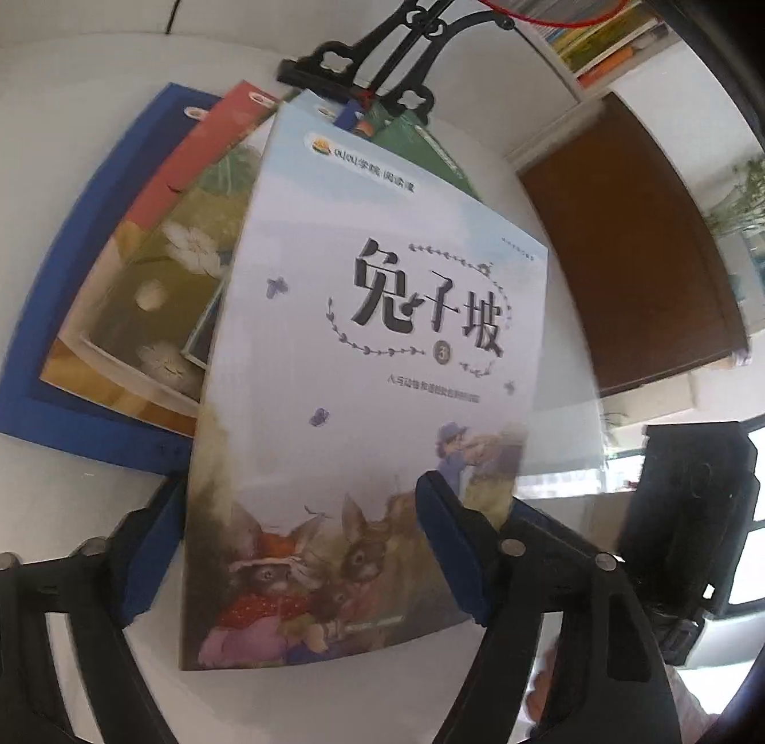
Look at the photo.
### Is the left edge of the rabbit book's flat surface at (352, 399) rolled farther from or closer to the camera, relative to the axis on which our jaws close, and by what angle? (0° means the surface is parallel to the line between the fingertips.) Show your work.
Normal (right, down, forward): x=0.56, y=-0.03, z=-0.83
Line between the fingertips: x=0.97, y=0.01, z=0.23
Result: 20 degrees closer

